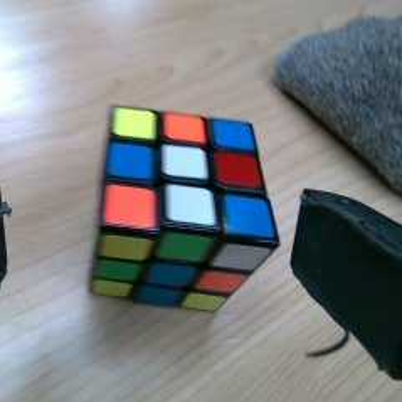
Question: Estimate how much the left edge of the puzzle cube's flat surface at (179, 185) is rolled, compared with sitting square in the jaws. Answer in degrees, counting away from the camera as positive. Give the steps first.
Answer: Normal (right, down, forward): [0.25, -0.58, -0.78]
Line between the fingertips: [0.97, 0.01, 0.24]
Result: -3

